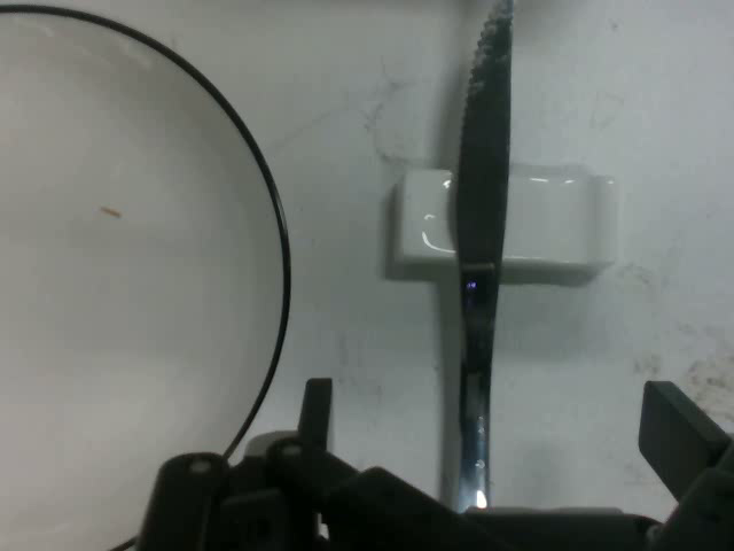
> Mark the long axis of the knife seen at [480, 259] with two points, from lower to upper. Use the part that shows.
[472, 512] and [490, 0]
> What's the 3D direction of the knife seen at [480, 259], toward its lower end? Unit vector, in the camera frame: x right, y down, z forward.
x=-0.03, y=1.00, z=0.01
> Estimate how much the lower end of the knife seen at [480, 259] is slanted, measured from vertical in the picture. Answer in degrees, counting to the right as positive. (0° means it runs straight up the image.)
-2
